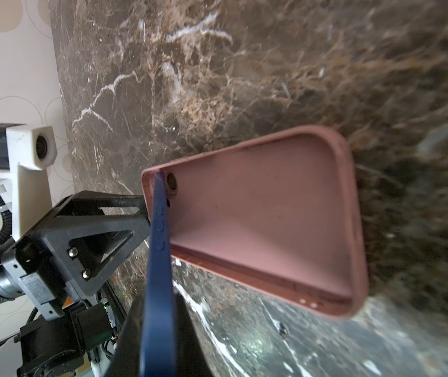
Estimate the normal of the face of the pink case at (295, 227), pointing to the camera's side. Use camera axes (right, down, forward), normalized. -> x=-0.64, y=0.15, z=-0.75
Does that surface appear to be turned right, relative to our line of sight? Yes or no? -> no
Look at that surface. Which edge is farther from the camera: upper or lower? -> lower
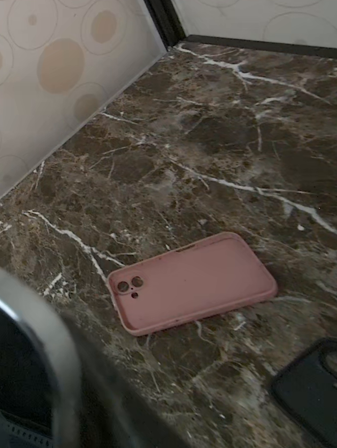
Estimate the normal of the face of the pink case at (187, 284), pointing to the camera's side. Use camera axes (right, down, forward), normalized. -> x=-0.27, y=-0.57, z=-0.78
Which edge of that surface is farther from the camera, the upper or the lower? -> upper
